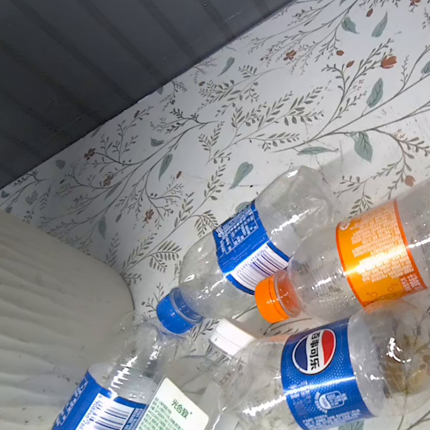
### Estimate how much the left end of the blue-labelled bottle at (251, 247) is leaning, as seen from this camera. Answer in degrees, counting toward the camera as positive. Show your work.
Ends: left (170, 325); right (323, 177)
Axis, right to left (right, down, forward): x=-0.66, y=0.67, z=0.35
Result: -21

